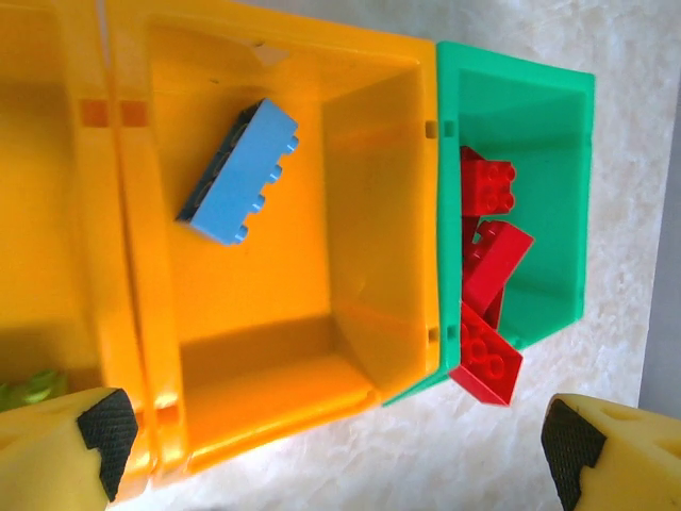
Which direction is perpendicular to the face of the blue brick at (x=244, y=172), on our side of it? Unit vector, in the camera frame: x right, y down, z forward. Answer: (0.54, 0.10, -0.84)
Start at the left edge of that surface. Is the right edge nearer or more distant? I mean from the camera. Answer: More distant.
